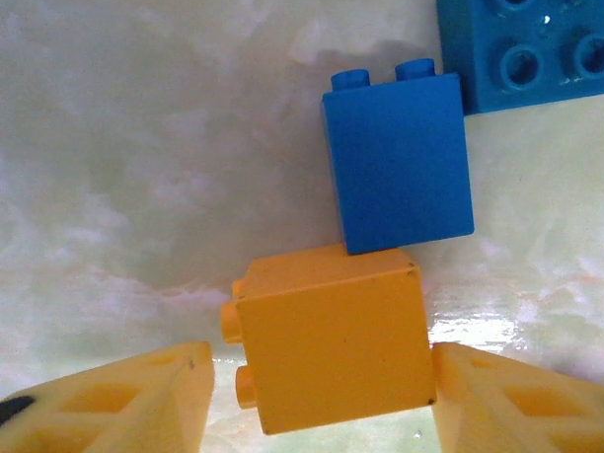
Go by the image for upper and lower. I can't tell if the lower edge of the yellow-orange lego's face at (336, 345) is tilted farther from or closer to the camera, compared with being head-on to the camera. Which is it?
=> farther
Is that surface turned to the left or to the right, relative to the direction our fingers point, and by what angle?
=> right by 2 degrees
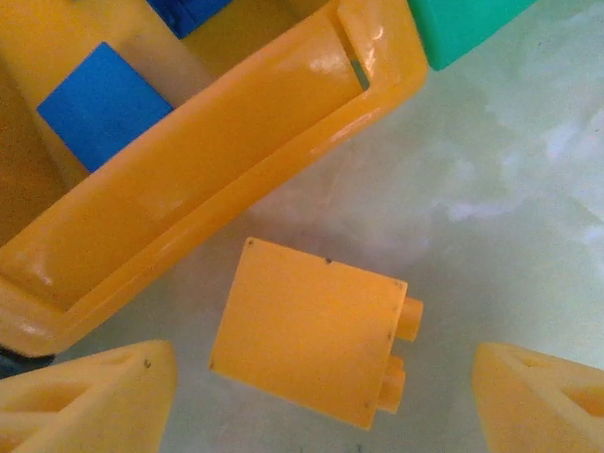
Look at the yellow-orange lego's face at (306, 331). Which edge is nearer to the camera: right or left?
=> right
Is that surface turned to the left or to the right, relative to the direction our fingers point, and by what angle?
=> left by 13 degrees
